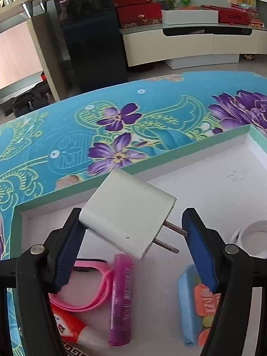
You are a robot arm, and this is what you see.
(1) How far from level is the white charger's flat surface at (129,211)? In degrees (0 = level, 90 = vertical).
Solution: 8°
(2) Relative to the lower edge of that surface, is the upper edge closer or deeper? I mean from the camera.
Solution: Deeper
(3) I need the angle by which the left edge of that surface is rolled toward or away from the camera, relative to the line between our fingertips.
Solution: 2° away from the camera
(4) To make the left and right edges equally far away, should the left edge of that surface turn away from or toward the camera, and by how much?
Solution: Turn it 2° toward the camera
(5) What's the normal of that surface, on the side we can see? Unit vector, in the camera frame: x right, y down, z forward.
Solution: (-0.02, -0.49, -0.87)
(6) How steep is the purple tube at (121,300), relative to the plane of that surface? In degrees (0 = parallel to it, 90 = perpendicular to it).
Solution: 5°
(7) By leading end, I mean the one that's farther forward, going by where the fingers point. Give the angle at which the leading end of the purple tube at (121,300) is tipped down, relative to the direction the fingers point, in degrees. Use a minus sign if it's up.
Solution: -36
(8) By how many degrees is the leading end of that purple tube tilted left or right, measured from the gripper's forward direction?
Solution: 2° right
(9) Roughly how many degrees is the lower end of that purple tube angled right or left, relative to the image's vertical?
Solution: 3° left
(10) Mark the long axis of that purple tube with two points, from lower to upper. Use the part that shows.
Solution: (119,346) and (124,253)
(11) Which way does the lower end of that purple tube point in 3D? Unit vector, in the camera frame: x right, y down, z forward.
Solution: (-0.03, 0.82, -0.57)
